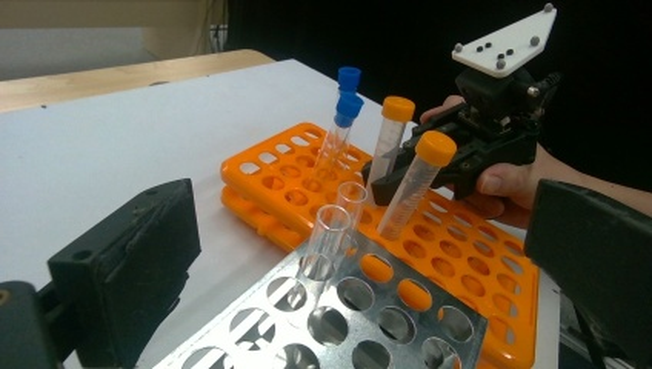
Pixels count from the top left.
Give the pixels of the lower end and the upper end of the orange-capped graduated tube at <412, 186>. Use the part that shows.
<383, 237> and <443, 134>
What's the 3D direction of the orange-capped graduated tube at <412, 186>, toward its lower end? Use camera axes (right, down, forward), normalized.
(-0.23, 0.70, 0.67)
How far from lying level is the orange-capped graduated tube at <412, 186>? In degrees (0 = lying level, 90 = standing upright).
84°
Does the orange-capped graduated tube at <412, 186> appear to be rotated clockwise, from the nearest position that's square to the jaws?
yes
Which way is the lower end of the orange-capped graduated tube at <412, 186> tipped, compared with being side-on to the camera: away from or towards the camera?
away
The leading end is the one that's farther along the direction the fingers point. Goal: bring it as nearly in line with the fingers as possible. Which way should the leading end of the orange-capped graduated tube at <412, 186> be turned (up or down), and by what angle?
turn it up by 64°
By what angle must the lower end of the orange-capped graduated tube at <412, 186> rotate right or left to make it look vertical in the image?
turn it right by 30°
